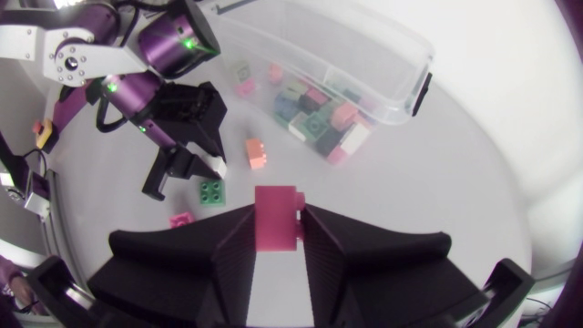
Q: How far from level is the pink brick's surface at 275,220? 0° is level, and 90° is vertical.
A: 15°
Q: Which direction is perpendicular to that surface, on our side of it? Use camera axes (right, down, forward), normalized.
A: [0.03, -0.17, -0.99]
